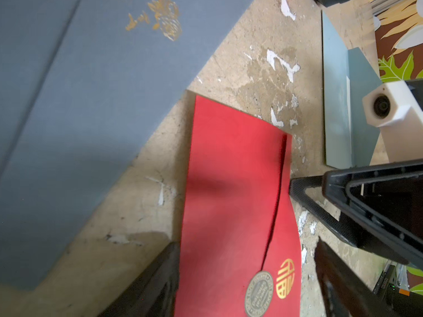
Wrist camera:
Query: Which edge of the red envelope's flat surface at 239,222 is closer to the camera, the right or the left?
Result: left
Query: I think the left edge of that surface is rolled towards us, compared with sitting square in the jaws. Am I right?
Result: yes
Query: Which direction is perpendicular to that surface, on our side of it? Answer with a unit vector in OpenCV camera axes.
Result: [0.53, -0.08, -0.84]
